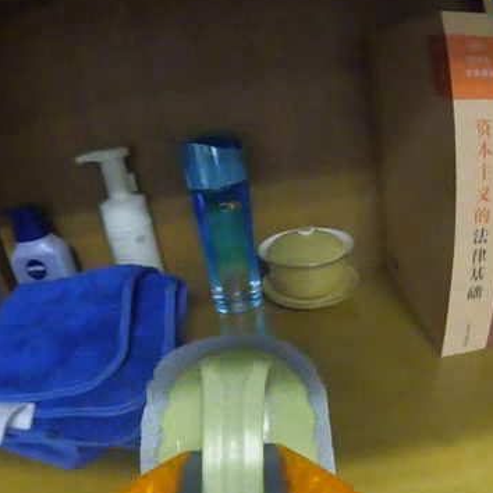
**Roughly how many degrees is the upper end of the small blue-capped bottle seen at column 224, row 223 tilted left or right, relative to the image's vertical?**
Left by 11°

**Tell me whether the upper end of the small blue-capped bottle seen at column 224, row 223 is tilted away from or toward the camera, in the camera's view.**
Toward

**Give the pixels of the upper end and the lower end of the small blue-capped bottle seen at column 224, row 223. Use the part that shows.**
column 208, row 135 and column 241, row 311

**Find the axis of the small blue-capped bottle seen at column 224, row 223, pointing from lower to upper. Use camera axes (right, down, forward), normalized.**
x=-0.13, y=-0.88, z=-0.45

